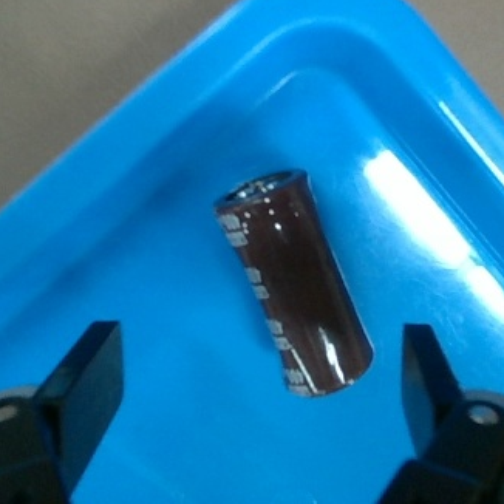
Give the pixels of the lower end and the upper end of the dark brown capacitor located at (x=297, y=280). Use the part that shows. (x=339, y=390) and (x=258, y=177)
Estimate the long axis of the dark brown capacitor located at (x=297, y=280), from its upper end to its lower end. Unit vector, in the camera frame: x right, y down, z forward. x=0.36, y=0.89, z=0.28
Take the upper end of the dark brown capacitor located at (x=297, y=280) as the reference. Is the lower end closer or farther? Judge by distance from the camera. farther
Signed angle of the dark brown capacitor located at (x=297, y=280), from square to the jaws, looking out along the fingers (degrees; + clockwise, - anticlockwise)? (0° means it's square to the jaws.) -19
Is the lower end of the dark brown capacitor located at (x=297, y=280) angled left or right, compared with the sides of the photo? right
